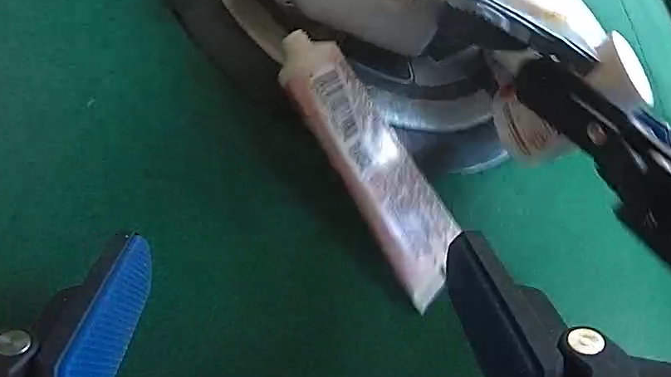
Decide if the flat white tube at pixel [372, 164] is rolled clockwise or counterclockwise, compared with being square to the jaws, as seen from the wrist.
CCW.
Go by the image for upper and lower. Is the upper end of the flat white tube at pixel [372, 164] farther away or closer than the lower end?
Closer.
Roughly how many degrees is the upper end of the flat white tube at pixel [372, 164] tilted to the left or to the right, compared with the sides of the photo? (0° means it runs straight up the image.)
32 degrees left.
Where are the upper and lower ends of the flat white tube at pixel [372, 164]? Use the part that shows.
[290, 33] and [452, 296]
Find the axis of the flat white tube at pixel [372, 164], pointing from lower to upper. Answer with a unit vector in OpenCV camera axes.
(-0.52, -0.84, -0.15)
